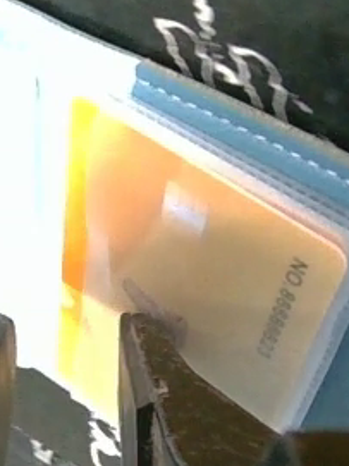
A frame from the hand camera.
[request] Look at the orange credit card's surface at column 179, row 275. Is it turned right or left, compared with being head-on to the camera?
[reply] left
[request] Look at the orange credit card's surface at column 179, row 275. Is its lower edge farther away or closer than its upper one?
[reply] farther away
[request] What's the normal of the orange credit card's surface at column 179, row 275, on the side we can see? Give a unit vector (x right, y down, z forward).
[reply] x=-0.55, y=0.50, z=-0.67
